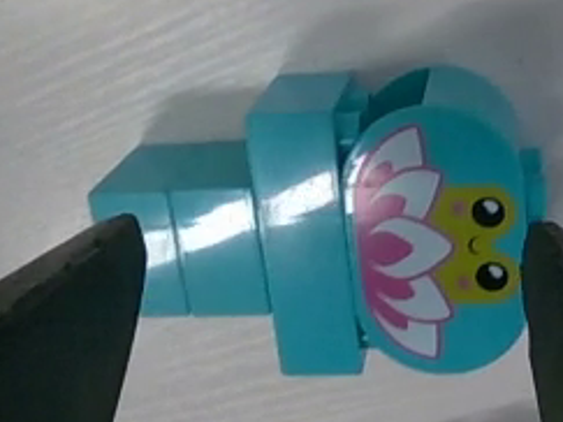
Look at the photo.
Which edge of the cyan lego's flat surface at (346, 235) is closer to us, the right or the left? Right.
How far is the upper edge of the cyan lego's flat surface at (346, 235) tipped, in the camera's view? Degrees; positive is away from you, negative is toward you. -24
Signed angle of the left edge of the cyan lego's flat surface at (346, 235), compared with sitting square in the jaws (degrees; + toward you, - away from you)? -7
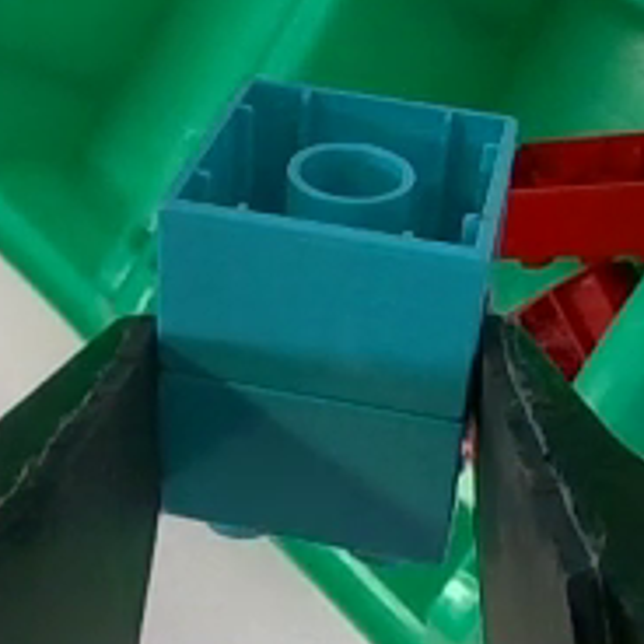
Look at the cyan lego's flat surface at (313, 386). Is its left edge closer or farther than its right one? Farther.
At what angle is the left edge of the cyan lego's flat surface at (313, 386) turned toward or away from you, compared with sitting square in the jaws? Away by 8°.
